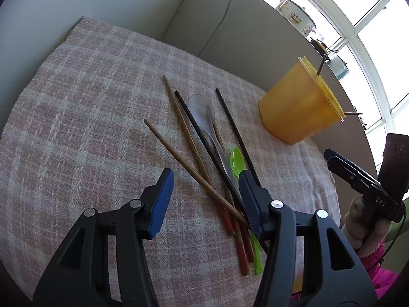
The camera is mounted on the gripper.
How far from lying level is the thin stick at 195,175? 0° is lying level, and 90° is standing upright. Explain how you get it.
Ends: upper 144,119; lower 250,226
Axis, lower to upper (right, down, forward): [-0.69, -0.72, -0.05]
Up: [0.51, -0.38, -0.77]
Result: 3 deg
